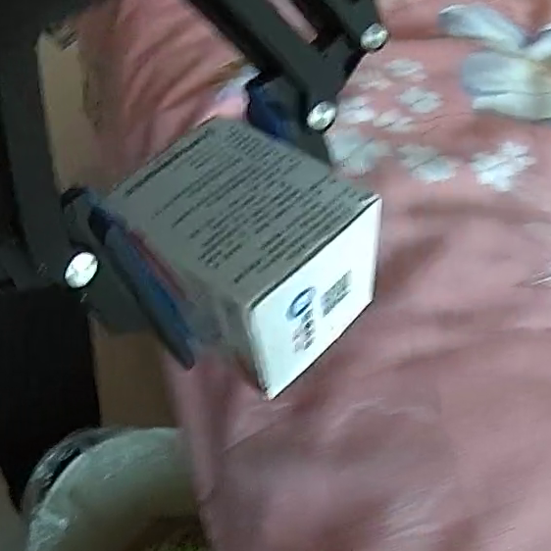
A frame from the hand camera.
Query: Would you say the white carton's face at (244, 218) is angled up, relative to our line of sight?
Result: Yes
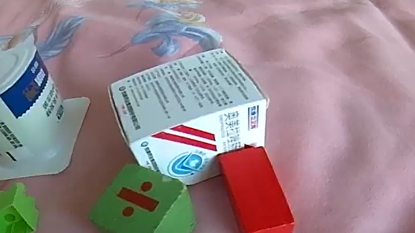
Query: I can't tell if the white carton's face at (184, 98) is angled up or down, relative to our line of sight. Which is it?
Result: Up
